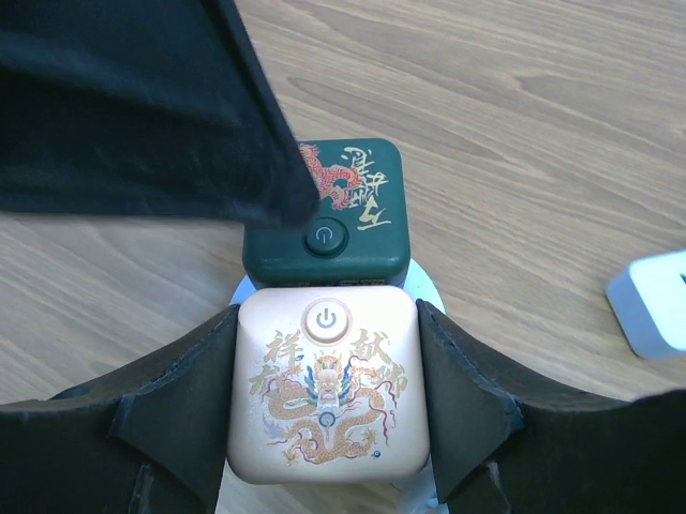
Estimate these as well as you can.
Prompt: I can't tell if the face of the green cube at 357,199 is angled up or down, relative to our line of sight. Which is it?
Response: Up

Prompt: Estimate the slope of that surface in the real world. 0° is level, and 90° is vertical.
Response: 2°

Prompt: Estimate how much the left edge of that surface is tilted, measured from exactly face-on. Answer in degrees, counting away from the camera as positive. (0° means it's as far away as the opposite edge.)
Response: 1

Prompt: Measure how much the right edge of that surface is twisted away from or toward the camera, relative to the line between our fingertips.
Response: Toward the camera by 2°

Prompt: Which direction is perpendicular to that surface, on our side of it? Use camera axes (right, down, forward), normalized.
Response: (-0.04, -0.38, -0.92)

